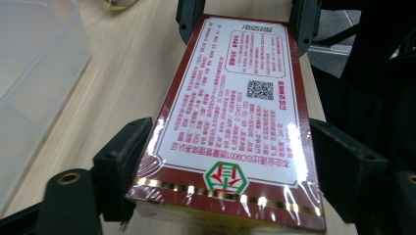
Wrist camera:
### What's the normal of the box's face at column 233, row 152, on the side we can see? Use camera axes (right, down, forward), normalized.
(0.01, -0.63, -0.78)

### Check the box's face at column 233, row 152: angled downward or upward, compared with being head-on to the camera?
Up

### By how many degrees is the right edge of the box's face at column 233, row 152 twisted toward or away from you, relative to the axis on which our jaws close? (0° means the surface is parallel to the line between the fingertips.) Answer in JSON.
{"direction": "away", "degrees": 1}

